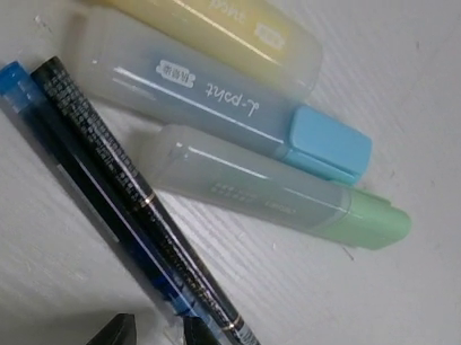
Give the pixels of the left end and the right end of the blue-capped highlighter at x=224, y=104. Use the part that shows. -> x=74, y=43 and x=368, y=164
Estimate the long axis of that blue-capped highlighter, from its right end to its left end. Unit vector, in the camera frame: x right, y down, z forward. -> [-0.82, -0.28, -0.50]
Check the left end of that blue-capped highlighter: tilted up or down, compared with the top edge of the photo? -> up
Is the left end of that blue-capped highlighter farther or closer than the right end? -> closer
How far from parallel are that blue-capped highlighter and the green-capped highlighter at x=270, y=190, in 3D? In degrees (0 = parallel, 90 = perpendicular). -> 2°
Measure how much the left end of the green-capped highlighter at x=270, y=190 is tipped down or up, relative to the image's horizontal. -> up by 19°
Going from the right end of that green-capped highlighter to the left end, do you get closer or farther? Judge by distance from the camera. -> closer
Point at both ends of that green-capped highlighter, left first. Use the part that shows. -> x=143, y=147 and x=406, y=237
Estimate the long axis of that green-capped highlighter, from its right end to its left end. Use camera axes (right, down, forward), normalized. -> [-0.80, -0.28, -0.52]
